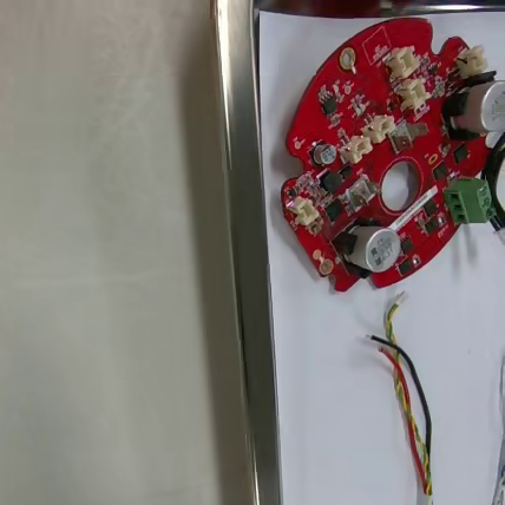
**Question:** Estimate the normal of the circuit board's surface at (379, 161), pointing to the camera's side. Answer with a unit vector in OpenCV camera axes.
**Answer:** [0.40, 0.18, -0.90]

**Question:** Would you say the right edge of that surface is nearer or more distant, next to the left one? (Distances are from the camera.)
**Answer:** more distant

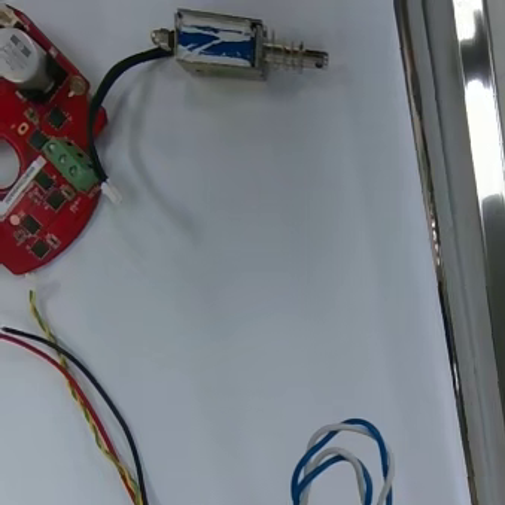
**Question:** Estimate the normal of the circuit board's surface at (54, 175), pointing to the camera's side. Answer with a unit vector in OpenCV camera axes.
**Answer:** [-0.08, -0.07, -0.99]

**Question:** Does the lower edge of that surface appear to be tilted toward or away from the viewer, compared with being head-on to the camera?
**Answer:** toward

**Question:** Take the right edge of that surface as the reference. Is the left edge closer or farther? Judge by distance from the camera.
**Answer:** farther

